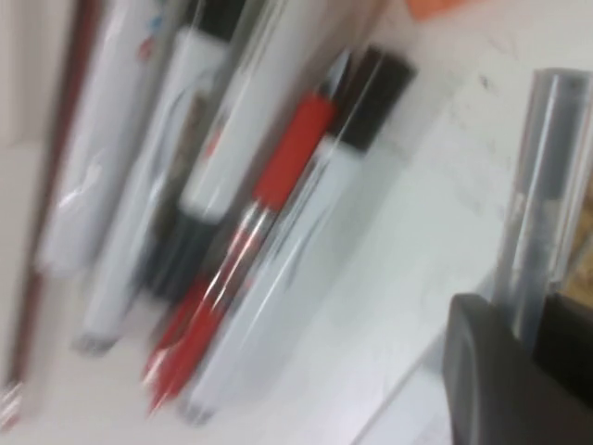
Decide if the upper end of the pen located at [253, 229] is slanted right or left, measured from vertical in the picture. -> right
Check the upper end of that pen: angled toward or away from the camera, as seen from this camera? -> toward the camera
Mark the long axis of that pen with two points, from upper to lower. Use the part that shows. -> [346, 51] and [156, 411]
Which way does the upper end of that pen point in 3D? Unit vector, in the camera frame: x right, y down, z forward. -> [0.47, -0.87, -0.17]
